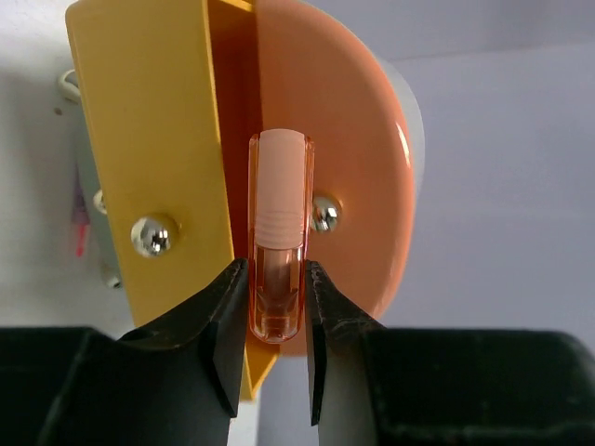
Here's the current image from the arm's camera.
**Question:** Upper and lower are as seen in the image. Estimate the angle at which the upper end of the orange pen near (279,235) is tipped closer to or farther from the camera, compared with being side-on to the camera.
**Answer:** 3° closer

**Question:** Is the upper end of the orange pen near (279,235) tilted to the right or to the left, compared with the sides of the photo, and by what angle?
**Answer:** 3° right

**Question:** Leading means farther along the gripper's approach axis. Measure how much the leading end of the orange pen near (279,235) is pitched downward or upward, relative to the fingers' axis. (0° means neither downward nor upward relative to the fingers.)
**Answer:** 40° up

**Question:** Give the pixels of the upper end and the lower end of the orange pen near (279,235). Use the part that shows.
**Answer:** (285,129) and (273,342)

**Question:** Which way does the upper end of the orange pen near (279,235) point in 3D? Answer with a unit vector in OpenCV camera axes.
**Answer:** (0.06, -1.00, -0.01)

